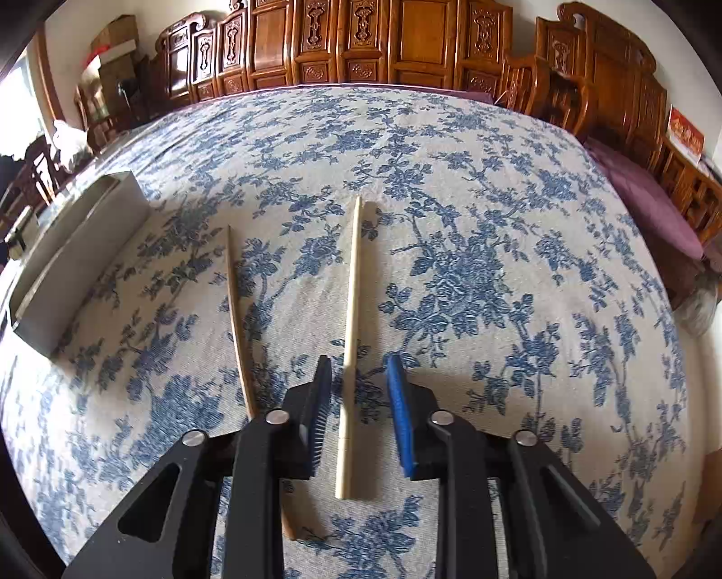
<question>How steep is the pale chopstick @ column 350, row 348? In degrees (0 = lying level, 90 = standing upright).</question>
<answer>0°</answer>
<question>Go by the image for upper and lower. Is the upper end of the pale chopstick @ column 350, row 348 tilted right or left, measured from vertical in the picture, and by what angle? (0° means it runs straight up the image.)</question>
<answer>3° right</answer>
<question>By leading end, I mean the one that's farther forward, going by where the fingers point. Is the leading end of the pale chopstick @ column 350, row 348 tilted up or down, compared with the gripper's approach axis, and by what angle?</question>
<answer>41° up</answer>
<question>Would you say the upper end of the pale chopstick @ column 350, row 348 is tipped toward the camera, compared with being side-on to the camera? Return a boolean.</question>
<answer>false</answer>
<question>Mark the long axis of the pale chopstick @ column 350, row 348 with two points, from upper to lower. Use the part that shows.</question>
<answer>column 358, row 196 and column 343, row 499</answer>
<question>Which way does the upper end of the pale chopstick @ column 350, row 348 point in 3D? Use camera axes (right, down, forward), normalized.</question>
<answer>[0.03, -0.81, 0.59]</answer>
